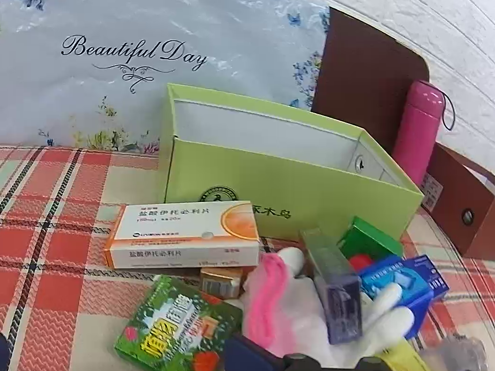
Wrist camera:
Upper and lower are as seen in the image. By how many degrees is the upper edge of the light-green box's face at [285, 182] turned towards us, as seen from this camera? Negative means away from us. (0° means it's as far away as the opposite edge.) 34
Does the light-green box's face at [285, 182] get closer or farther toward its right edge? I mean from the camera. Farther.
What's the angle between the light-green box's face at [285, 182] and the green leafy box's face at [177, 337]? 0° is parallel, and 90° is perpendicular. 80°.
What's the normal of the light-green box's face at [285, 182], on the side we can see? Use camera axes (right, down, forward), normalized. (0.18, 0.55, -0.81)
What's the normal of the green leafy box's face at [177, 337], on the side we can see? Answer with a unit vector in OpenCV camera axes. (0.16, -0.72, -0.67)
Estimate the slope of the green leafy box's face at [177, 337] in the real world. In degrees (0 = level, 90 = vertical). 16°.
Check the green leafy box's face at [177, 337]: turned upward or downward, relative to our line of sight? Up.
